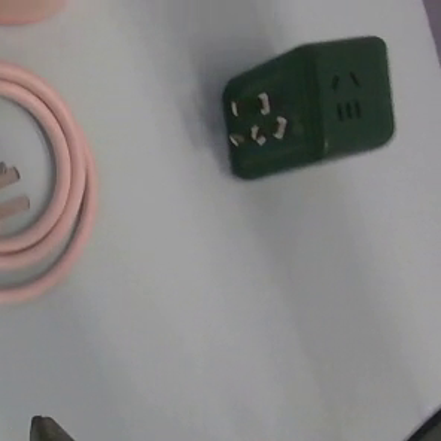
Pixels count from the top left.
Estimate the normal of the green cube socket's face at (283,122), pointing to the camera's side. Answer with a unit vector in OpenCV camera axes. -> x=-0.65, y=0.15, z=-0.75
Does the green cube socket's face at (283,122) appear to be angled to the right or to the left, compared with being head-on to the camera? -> To the left
